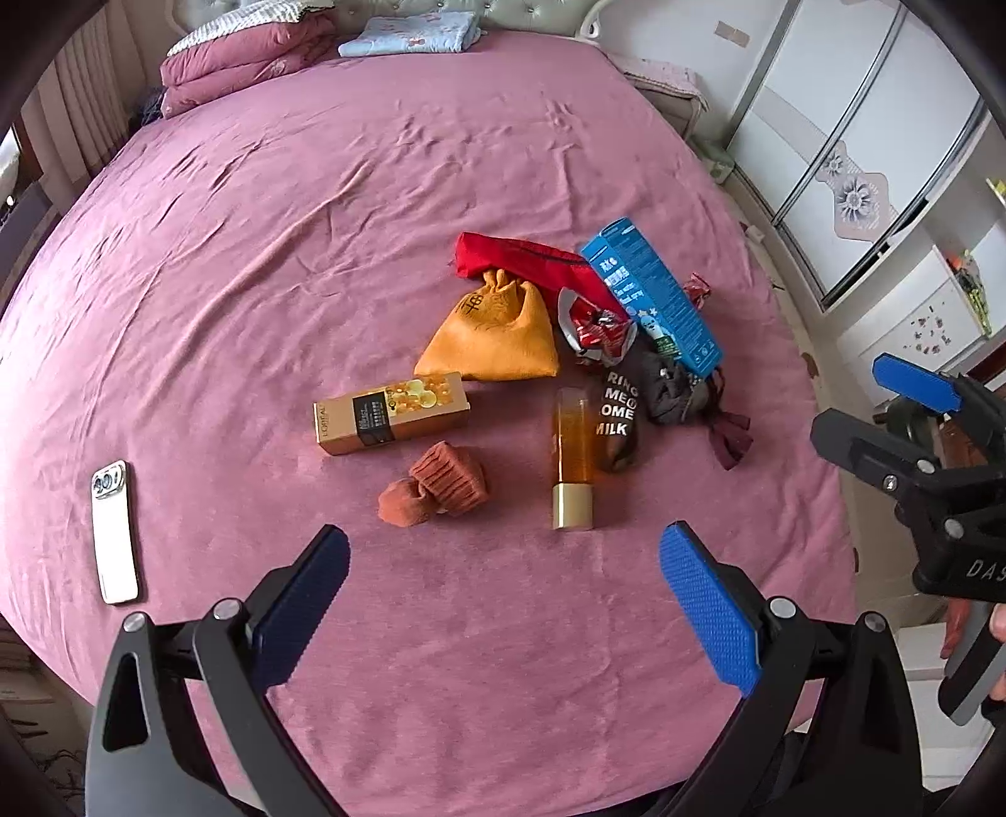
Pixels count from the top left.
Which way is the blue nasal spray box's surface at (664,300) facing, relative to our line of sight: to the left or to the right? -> Right
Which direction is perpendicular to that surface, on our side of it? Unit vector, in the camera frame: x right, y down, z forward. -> (0.24, -0.06, -0.97)
